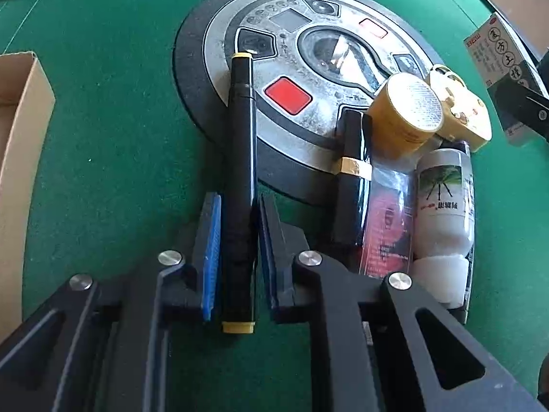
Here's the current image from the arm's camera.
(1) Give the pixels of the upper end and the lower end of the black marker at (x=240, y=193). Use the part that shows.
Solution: (x=244, y=51) and (x=236, y=334)
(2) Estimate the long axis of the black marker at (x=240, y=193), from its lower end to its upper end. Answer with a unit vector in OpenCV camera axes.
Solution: (-0.03, -0.94, 0.34)
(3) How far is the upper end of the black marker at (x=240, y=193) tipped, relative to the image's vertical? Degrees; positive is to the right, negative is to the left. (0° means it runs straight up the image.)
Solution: 2
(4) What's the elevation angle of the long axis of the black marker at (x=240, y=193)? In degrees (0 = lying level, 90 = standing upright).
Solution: 1°.
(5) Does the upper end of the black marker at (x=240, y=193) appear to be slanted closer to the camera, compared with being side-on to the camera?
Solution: No.
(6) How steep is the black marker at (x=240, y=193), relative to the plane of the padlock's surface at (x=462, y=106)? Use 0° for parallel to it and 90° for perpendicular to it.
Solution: 1°.
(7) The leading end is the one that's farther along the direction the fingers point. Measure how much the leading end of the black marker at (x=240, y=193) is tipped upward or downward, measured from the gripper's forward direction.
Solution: Up by 39°.
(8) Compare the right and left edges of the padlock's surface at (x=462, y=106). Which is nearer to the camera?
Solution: Left.
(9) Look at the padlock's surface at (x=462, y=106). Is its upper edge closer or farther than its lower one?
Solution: Farther.
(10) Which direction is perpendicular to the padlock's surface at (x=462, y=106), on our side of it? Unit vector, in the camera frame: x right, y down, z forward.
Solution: (0.23, -0.32, -0.92)
